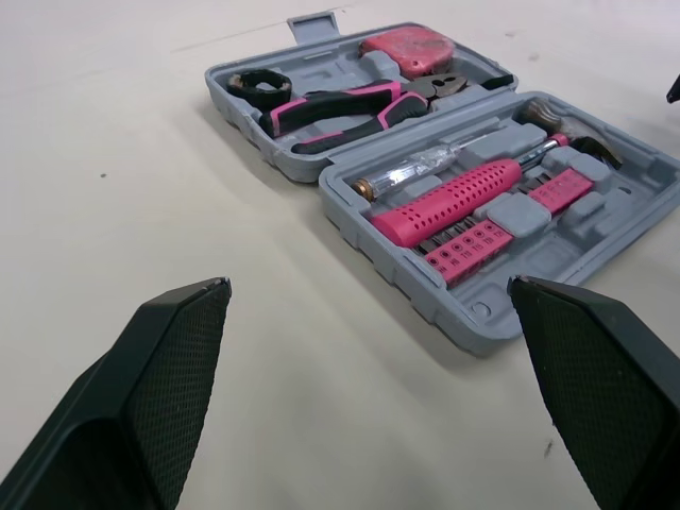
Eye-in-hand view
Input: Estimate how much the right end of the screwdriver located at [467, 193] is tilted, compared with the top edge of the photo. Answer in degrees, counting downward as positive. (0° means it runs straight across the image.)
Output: -29
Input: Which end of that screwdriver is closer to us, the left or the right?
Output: left
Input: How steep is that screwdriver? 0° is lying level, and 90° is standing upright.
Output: 5 degrees
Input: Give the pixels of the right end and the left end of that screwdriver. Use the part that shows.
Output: [566, 138] and [381, 240]
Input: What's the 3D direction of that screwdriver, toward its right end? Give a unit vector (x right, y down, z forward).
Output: [0.77, -0.42, 0.47]
